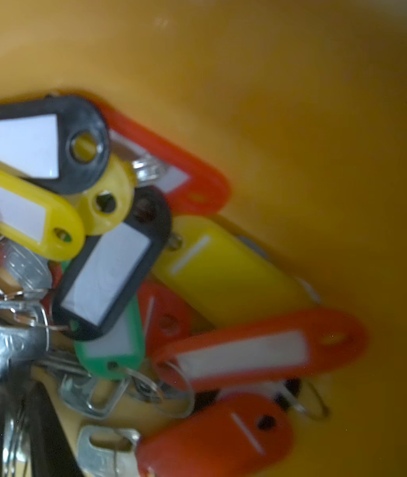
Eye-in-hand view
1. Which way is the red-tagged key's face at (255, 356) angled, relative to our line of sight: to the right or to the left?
To the right
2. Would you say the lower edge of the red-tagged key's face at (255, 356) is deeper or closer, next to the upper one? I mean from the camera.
Deeper
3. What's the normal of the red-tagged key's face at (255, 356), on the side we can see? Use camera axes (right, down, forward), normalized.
(0.28, 0.36, -0.89)
